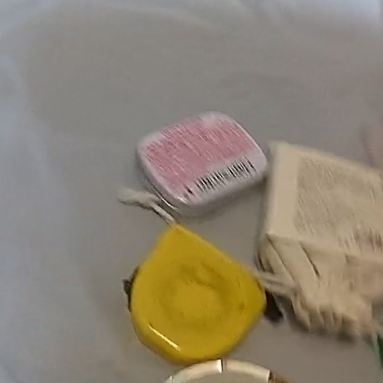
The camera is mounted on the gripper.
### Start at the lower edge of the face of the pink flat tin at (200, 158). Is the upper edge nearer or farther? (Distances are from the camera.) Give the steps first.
Normal (right, down, forward): (0.15, -0.56, -0.81)
Result: farther

